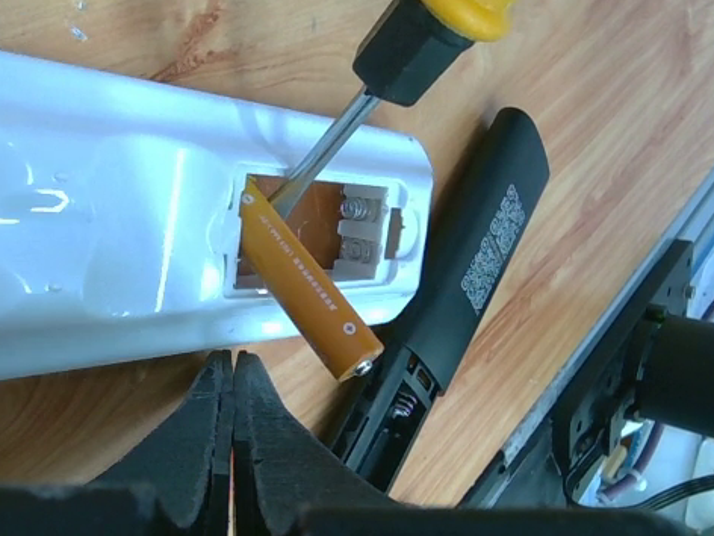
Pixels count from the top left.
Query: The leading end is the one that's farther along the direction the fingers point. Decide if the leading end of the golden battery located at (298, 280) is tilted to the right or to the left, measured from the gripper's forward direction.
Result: To the left.
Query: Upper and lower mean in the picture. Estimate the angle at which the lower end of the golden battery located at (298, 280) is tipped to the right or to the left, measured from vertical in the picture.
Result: 35 deg to the right.
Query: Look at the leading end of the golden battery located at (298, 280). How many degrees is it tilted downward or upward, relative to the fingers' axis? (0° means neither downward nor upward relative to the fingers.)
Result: 10 deg upward.
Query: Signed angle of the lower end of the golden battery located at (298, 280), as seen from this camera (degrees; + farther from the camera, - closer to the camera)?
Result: -23
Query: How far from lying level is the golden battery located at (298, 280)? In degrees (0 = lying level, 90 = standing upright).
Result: 51 deg.
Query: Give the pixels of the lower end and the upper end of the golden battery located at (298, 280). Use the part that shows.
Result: (362, 372) and (235, 190)
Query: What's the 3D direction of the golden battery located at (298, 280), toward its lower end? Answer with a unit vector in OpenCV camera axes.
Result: (0.56, 0.75, -0.34)
